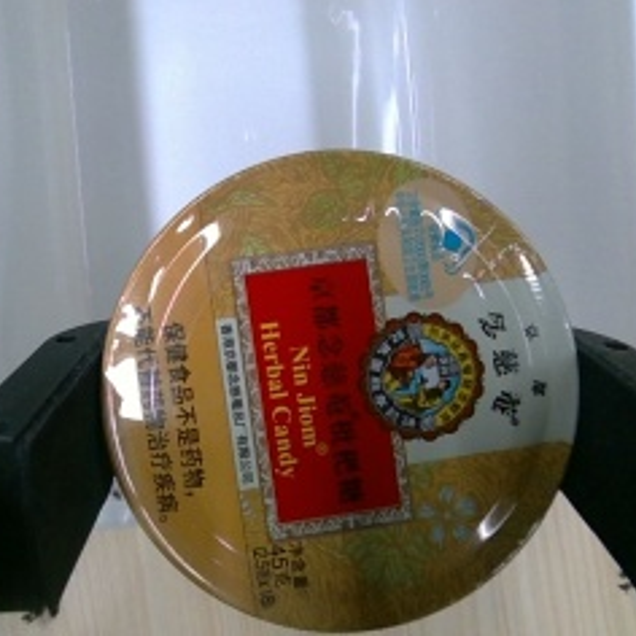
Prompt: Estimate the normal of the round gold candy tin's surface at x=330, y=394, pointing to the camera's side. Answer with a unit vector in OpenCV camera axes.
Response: (0.11, 0.00, -0.99)

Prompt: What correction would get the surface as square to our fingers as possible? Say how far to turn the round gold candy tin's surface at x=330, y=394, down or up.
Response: Turn it down by 19°

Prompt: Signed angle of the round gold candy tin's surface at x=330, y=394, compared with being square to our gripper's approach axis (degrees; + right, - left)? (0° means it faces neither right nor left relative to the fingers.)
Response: 1

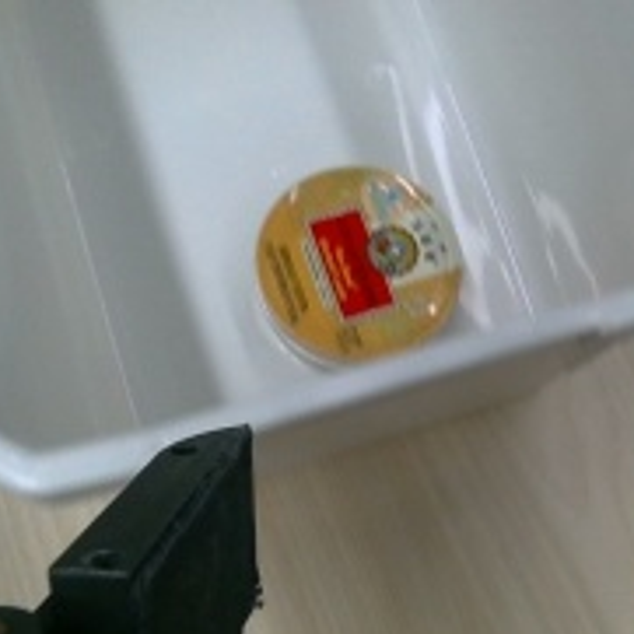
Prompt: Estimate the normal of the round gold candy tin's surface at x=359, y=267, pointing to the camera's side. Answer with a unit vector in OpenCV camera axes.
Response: (0.00, -0.30, -0.95)

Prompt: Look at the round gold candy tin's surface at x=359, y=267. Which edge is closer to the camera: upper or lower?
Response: Lower

